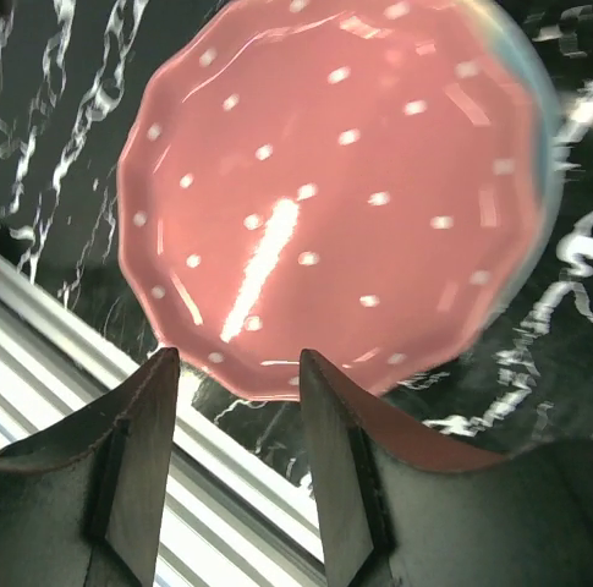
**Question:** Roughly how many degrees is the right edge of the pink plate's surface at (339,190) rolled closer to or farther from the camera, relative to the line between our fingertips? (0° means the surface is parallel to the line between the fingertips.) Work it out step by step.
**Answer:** Normal (right, down, forward): (-0.28, 0.01, -0.96)
Line between the fingertips: (0.99, -0.01, 0.11)
Result: Closer by 23 degrees.

